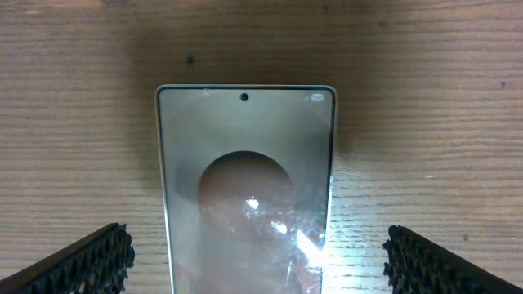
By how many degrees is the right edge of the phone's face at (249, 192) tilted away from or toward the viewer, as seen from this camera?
toward the viewer by 5°

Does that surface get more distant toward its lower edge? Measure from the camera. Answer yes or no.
yes

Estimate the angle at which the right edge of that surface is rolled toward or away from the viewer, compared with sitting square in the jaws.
toward the viewer by 2°

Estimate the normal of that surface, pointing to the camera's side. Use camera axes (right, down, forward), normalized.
(-0.04, 0.22, -0.97)

